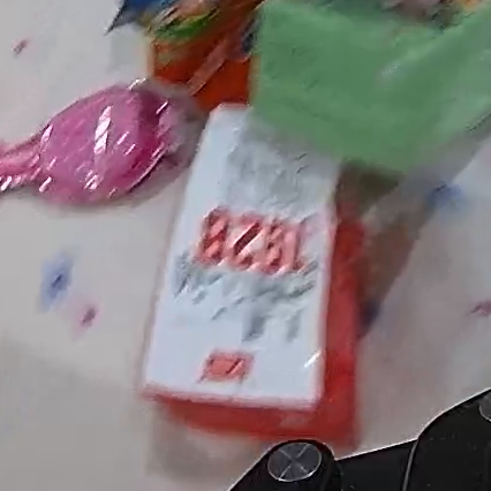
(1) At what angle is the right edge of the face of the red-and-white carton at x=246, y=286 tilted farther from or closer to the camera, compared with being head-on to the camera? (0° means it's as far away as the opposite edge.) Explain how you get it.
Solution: Normal (right, down, forward): [-0.31, -0.51, -0.80]
Result: closer by 21°
